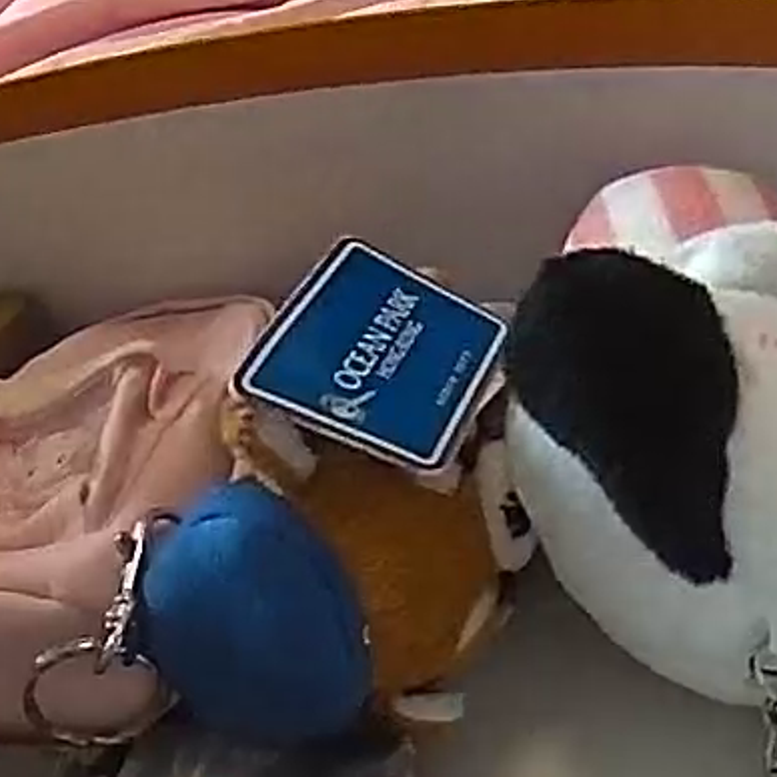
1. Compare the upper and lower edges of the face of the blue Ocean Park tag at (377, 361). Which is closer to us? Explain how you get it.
Normal (right, down, forward): (0.38, -0.74, -0.55)
Result: the lower edge
